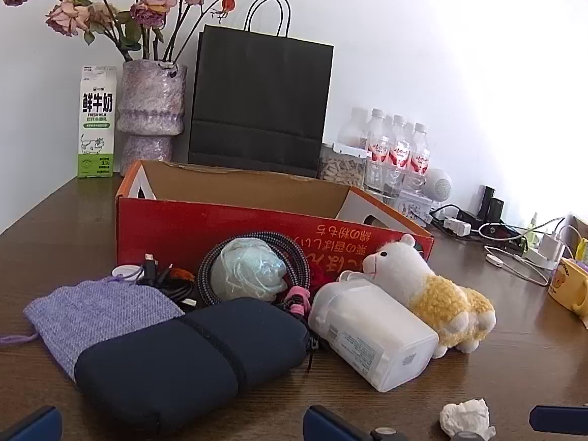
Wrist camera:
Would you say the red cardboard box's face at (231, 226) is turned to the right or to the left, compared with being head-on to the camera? right
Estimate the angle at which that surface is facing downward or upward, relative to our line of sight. down by 22°
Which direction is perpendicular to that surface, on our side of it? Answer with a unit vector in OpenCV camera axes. (0.29, 0.36, -0.89)
